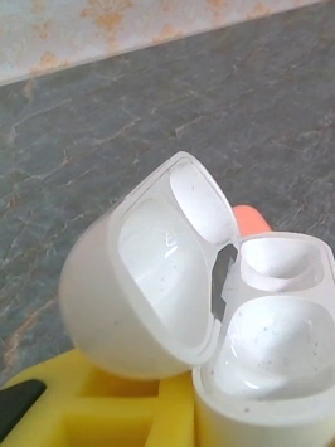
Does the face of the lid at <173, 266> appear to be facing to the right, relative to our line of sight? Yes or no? Yes
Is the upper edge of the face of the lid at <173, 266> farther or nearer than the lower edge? Farther
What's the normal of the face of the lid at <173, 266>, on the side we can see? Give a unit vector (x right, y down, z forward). x=0.73, y=-0.54, z=-0.41
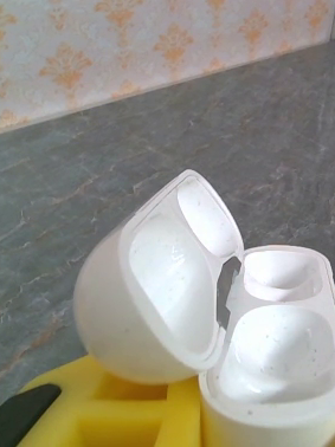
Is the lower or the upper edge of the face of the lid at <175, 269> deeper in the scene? The upper edge
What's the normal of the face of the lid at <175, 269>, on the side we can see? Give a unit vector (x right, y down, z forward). x=0.70, y=-0.47, z=-0.55
